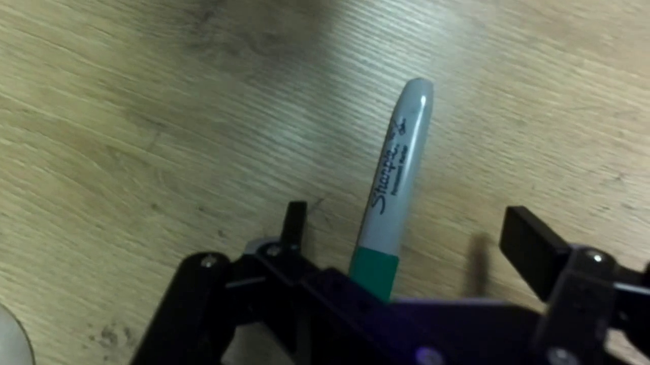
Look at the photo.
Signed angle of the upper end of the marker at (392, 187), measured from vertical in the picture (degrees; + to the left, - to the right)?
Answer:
-15
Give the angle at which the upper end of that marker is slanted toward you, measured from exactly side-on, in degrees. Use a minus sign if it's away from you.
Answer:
-14
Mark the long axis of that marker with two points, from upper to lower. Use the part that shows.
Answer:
(421, 78) and (364, 295)
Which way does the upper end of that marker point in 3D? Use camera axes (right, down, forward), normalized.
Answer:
[0.28, -0.94, 0.19]
